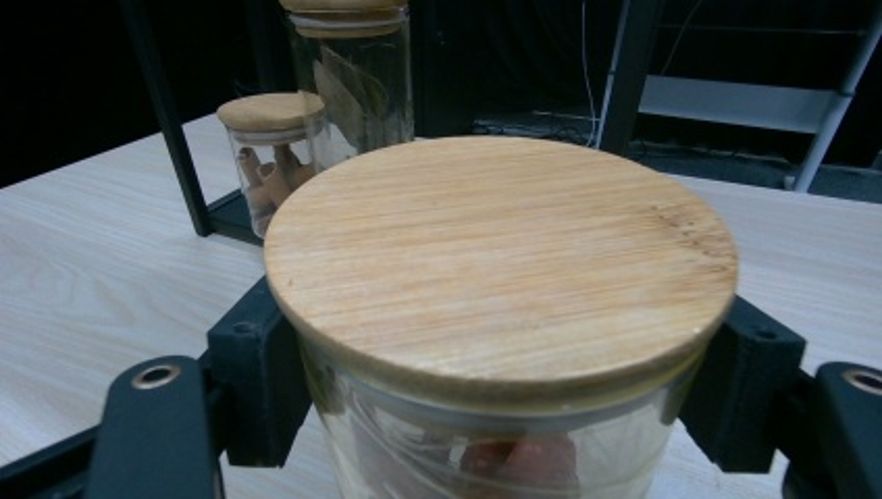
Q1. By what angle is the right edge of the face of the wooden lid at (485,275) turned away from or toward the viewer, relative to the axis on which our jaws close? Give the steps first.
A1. Normal (right, down, forward): [-0.01, -0.81, -0.59]
Line between the fingertips: [1.00, 0.01, 0.01]
Result: Toward by 1 deg

